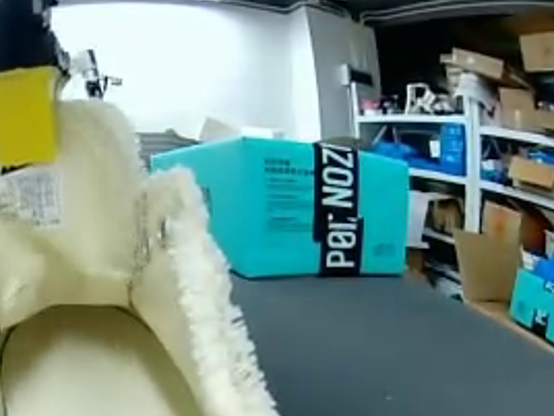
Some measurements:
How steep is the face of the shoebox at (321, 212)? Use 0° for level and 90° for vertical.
88°
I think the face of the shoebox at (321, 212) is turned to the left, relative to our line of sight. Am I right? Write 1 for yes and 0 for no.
0
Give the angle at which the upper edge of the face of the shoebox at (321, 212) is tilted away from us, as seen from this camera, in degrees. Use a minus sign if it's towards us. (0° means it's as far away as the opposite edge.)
-7
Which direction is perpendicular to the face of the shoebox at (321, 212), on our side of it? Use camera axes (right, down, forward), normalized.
x=0.49, y=0.09, z=-0.86
